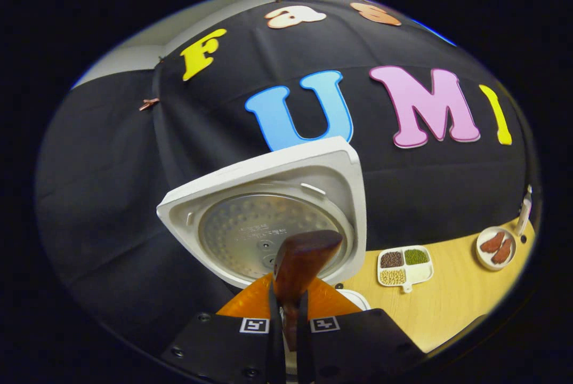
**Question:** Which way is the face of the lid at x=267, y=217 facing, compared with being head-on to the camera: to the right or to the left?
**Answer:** left

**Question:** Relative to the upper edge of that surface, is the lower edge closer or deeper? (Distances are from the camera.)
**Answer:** deeper

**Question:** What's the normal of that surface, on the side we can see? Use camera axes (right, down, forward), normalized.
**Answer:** (-0.10, 0.43, -0.89)

